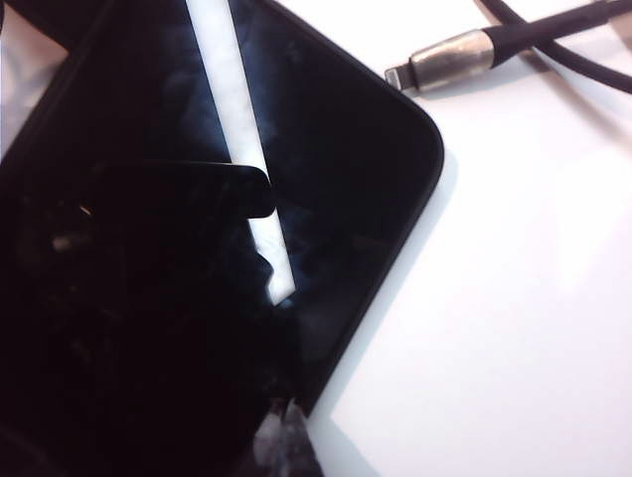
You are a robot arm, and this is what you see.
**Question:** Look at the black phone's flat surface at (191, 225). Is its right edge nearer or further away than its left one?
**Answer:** Nearer

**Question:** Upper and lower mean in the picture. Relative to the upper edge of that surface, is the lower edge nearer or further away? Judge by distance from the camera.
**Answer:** Nearer

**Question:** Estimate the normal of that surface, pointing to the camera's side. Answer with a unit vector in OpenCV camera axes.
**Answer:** [-0.07, -0.11, -0.99]

